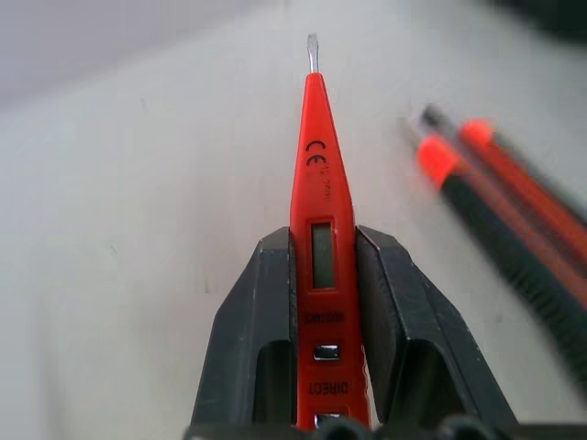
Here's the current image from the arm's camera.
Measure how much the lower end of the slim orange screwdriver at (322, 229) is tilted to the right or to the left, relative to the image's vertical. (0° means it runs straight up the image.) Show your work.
Ends: lower (332, 427); upper (312, 36)
Result: to the right by 3 degrees
